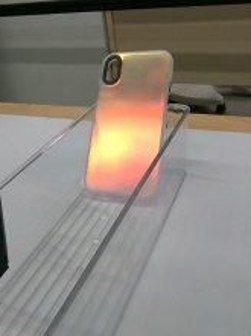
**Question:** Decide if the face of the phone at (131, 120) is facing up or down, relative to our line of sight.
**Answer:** up

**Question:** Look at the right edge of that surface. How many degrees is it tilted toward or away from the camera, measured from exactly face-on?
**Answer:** 16 deg toward

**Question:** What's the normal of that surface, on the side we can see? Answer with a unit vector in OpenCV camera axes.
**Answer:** (-0.28, -0.15, -0.95)

